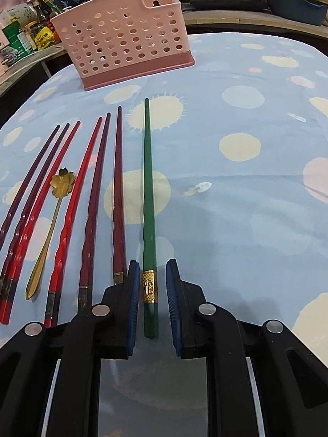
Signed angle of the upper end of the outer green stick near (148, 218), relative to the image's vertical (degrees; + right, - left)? -1
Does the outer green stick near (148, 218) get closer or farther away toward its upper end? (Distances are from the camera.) Farther away.
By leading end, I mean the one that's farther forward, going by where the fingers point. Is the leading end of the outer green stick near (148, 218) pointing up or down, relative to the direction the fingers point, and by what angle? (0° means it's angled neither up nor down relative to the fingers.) 42 degrees up.
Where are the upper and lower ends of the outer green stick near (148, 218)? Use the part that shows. (147, 98) and (151, 338)
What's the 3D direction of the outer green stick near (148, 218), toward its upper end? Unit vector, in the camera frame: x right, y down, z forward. [-0.05, -0.85, 0.53]
